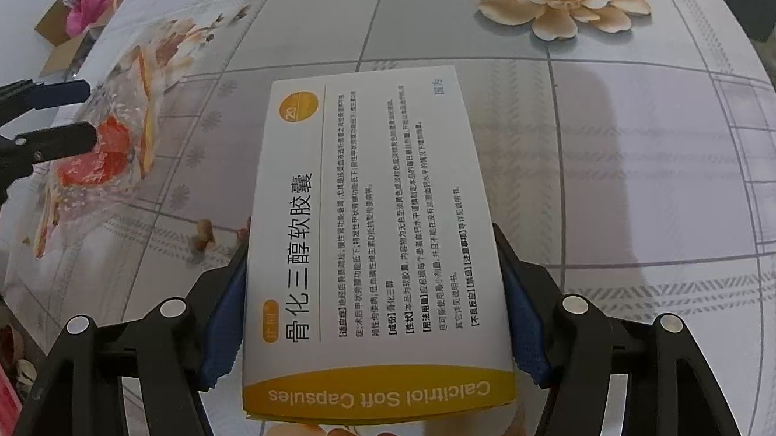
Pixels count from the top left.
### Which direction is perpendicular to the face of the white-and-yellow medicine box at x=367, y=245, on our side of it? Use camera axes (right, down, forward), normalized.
x=-0.05, y=-0.37, z=-0.93

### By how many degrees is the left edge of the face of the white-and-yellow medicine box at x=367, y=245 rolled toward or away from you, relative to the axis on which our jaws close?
5 degrees away

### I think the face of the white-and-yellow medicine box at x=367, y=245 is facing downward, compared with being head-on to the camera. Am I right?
No

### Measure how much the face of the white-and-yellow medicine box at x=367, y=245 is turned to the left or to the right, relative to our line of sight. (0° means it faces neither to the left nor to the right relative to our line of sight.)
6 degrees left

